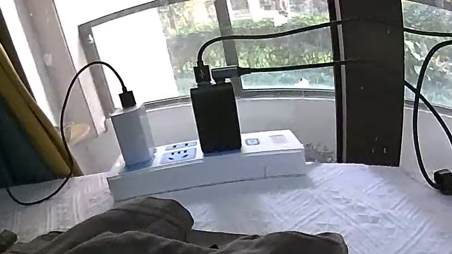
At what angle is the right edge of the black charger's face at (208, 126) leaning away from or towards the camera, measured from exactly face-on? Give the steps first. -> Normal (right, down, forward): [-0.01, 0.26, -0.97]
Result: 3° towards the camera.
